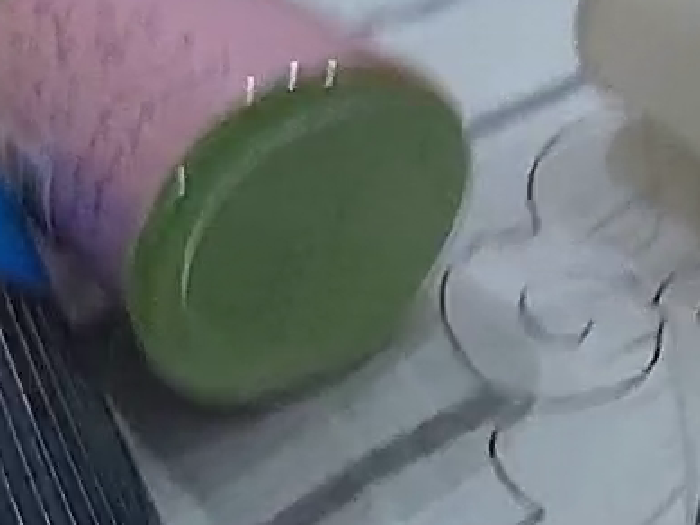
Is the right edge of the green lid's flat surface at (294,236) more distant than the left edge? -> yes
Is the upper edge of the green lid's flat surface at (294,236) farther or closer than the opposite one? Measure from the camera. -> closer
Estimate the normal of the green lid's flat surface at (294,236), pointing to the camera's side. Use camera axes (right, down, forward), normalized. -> (0.58, 0.46, -0.67)
